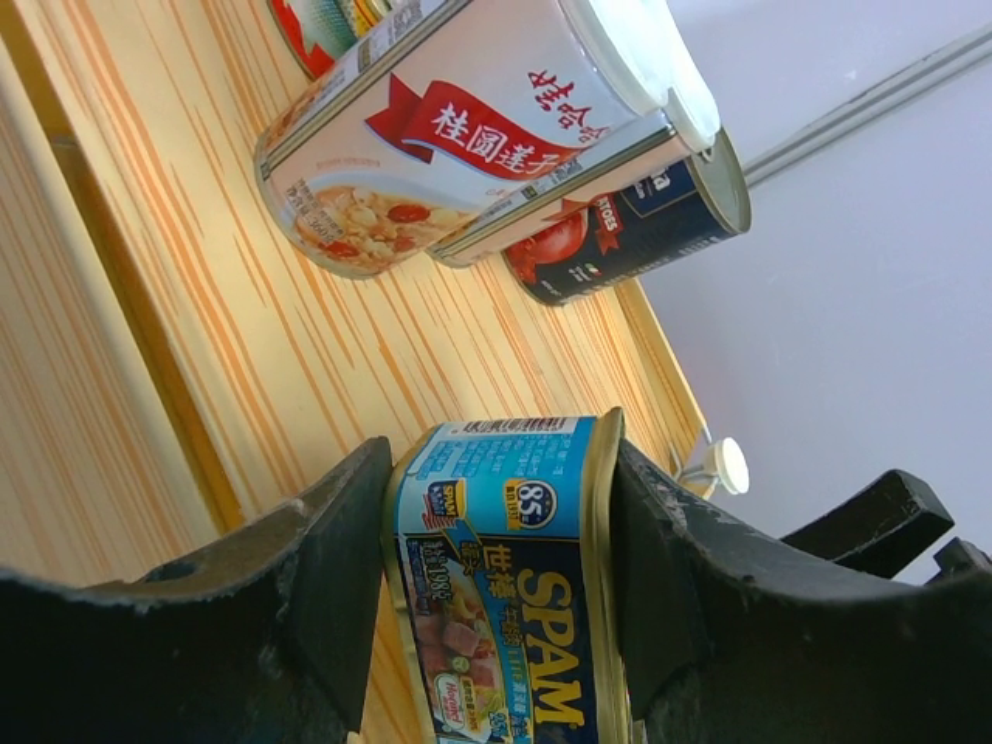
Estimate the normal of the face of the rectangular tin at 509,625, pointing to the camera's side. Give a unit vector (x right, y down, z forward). [-0.32, 0.27, -0.91]
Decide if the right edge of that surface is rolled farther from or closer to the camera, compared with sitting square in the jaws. closer to the camera
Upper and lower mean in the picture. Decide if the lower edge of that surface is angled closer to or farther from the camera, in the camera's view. farther from the camera
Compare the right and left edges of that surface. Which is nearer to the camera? the right edge
